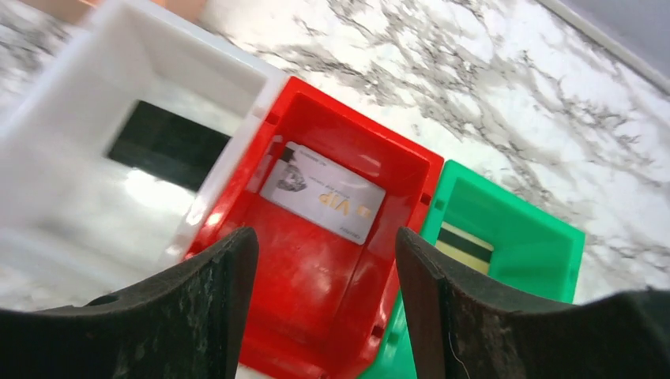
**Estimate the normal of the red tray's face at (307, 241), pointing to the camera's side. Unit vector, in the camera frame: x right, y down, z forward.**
[0.21, -0.20, -0.96]

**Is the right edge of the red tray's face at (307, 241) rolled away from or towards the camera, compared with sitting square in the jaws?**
Away.

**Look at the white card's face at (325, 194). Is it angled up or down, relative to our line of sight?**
Up.

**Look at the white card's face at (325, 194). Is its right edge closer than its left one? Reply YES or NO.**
NO

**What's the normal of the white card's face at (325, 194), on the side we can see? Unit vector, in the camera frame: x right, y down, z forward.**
[0.21, -0.21, -0.95]

